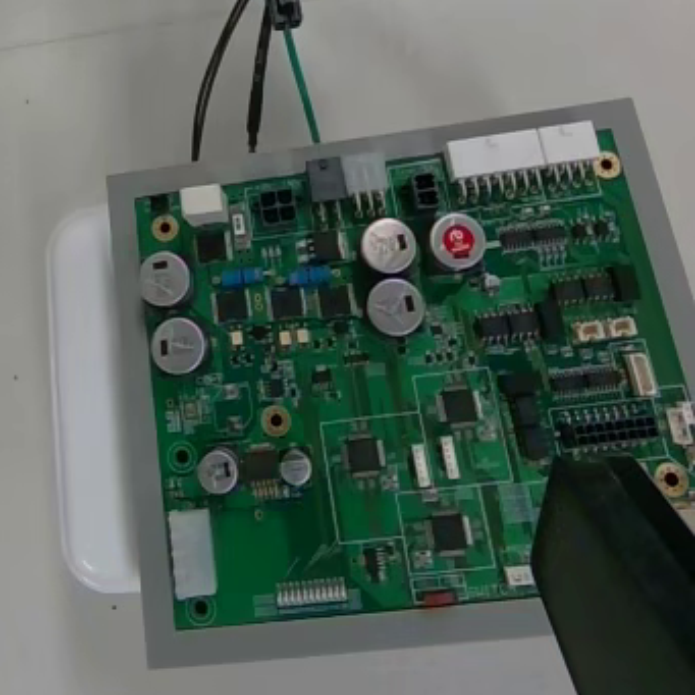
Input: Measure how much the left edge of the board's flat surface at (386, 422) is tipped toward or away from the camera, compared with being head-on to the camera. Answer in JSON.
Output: {"direction": "toward", "degrees": 4}
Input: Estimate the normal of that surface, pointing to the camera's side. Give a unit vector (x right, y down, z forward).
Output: (0.03, -0.02, -1.00)
